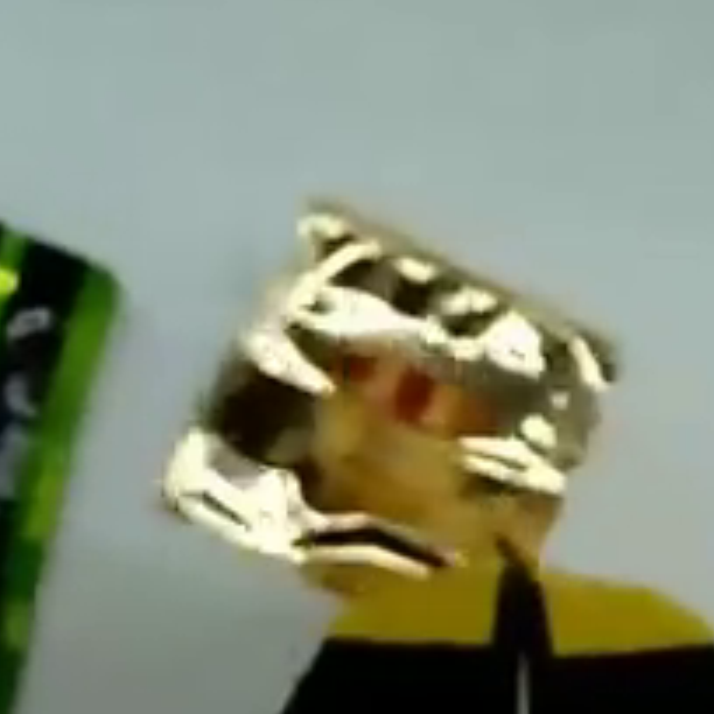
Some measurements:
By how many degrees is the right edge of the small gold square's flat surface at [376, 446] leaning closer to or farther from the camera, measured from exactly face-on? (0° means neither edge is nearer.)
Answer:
1° closer to the camera
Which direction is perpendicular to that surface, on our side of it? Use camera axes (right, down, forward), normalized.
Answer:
(-0.05, -0.10, -0.99)
